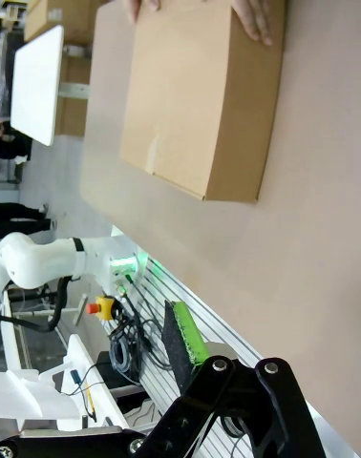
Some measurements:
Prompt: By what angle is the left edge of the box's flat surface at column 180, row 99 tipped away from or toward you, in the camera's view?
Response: Away by 54 degrees.

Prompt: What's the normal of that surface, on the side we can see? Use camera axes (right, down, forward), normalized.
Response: [-0.79, 0.01, -0.61]

